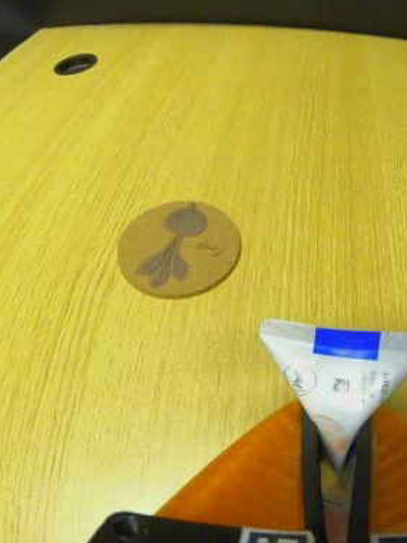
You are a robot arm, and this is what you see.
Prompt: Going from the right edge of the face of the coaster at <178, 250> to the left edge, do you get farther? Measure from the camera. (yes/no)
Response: yes

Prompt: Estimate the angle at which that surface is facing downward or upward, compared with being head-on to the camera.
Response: 38° up

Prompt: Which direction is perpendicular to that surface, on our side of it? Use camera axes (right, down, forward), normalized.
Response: [-0.10, -0.56, -0.82]

